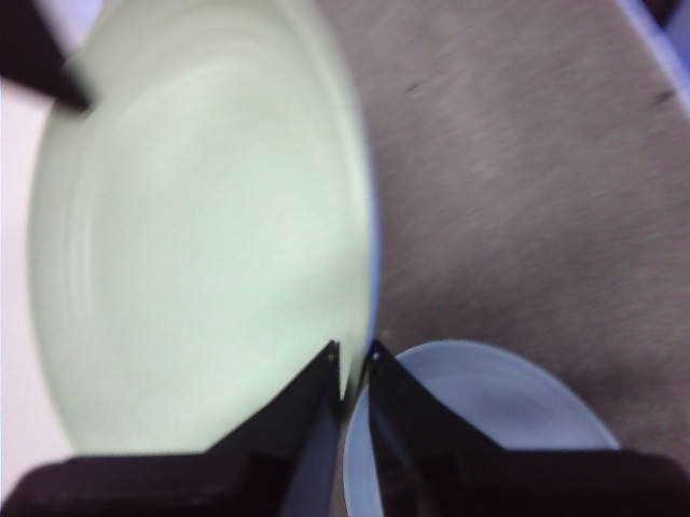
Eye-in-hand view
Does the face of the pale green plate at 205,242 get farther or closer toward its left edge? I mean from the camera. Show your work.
Normal (right, down, forward): [-0.44, 0.01, -0.90]
Result: farther
